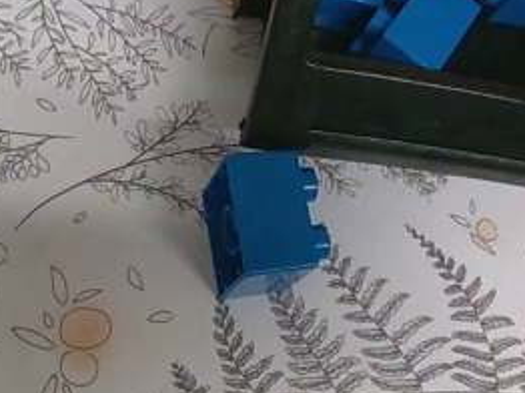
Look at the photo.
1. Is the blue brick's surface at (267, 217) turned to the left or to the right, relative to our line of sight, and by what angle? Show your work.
Normal (right, down, forward): x=0.24, y=-0.28, z=-0.93
Result: 15° right
